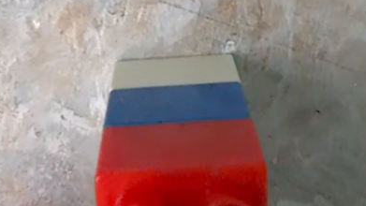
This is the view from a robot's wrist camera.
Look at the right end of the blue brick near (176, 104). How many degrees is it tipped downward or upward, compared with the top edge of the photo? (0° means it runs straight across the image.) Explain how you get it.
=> Ends: right (248, 100); left (104, 109)
Result: 4° upward.
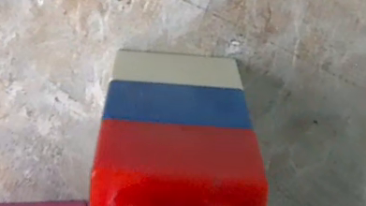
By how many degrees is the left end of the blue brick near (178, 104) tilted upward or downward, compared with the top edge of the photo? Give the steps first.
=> Ends: left (104, 97); right (253, 111)
Result: 5° upward.
